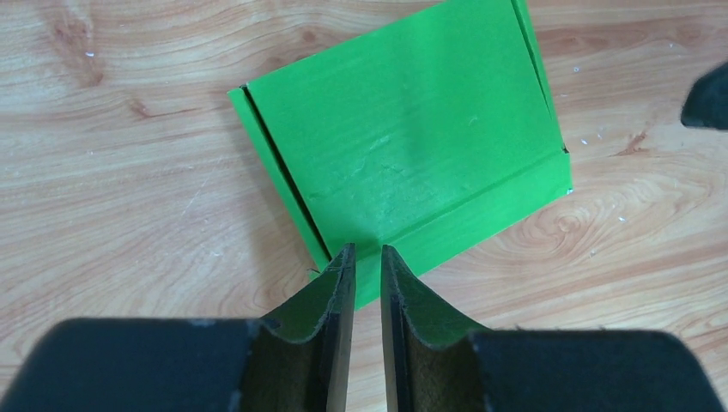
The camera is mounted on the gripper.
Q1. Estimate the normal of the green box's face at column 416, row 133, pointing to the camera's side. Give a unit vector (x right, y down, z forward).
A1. [0.22, 0.10, -0.97]

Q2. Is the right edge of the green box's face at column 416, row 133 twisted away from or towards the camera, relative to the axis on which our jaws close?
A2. away from the camera

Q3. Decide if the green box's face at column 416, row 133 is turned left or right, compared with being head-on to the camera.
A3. right

